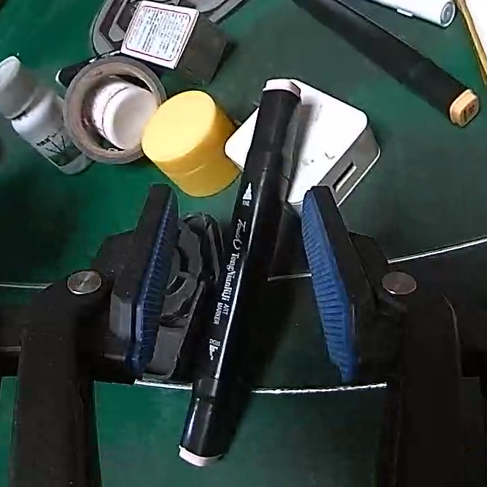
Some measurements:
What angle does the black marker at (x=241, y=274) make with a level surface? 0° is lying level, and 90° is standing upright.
10 deg
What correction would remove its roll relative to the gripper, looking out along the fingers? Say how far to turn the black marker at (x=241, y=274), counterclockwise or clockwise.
Turn it CCW by 17 deg
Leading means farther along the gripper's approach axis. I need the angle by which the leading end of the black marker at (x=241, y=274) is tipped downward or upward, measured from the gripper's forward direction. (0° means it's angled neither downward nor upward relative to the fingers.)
Up by 50 deg
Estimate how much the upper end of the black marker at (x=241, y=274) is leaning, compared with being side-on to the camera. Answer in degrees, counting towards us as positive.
-2
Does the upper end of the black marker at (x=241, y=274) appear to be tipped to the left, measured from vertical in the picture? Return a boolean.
False
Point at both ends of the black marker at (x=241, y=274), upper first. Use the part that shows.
(x=286, y=79) and (x=191, y=464)
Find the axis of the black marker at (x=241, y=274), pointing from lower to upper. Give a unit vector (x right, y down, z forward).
x=0.23, y=-0.97, z=0.10
